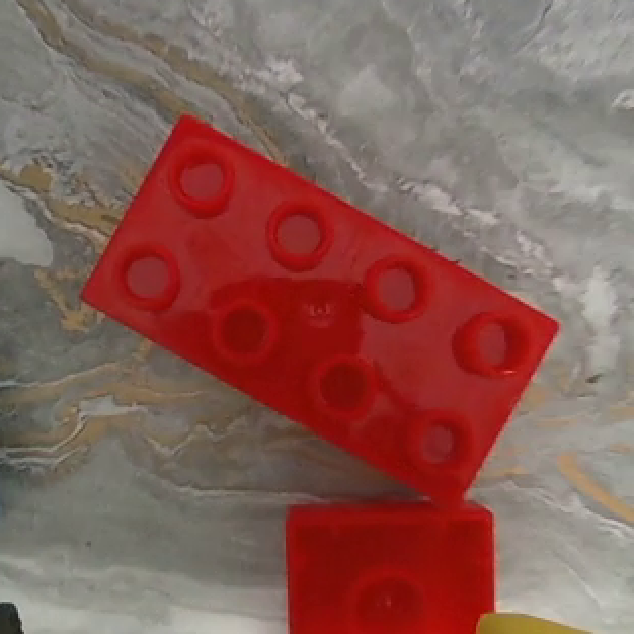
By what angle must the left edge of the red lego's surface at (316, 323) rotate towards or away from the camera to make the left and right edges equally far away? Turn it away from the camera by 4°
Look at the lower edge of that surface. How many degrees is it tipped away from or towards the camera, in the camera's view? 0°
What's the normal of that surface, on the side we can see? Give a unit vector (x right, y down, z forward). x=0.07, y=-0.01, z=-1.00
